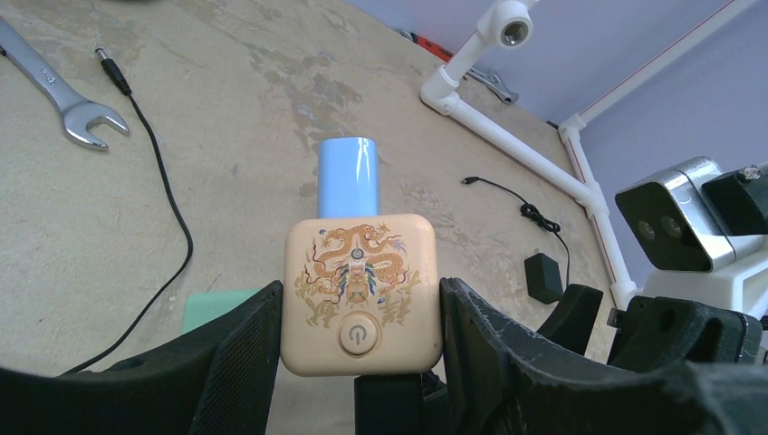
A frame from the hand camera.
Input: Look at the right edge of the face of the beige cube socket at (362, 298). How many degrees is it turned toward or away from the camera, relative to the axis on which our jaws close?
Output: Toward the camera by 4 degrees
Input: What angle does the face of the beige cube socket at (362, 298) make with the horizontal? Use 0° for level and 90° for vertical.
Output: 41 degrees
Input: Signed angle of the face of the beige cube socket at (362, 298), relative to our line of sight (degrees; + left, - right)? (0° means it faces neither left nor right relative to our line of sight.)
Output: 7
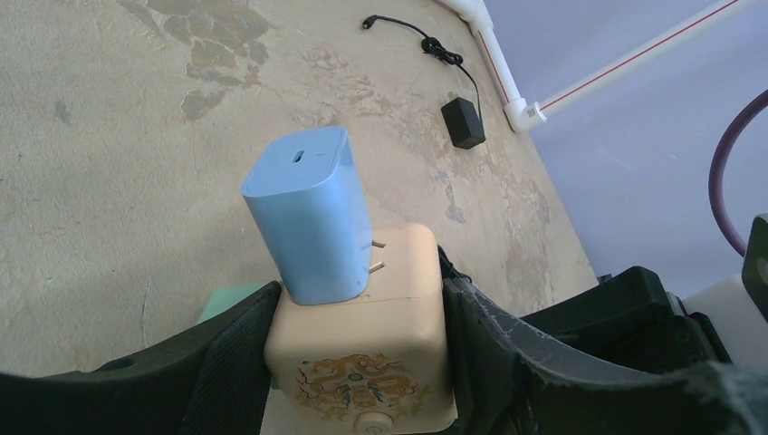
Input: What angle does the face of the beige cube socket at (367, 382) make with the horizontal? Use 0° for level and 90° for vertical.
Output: 68 degrees
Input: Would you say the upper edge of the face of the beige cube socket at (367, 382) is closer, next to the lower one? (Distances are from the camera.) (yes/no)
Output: Yes
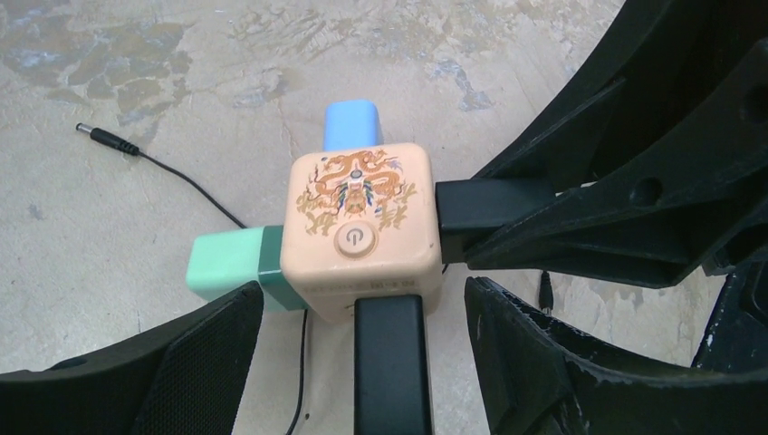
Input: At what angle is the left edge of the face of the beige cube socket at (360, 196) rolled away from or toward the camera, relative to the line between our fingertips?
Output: Away from the camera by 7 degrees
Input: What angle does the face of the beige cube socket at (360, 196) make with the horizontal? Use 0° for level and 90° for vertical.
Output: 20 degrees
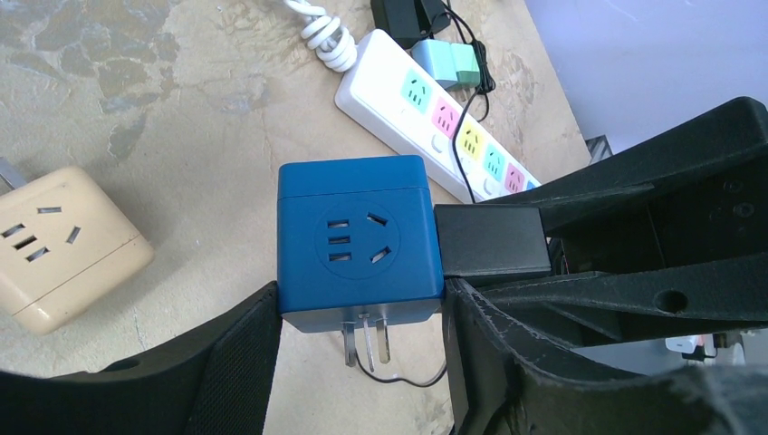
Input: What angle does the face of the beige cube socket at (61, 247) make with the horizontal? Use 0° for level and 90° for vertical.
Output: 1 degree
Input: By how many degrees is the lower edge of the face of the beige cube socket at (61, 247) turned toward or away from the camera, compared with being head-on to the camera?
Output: Toward the camera by 4 degrees
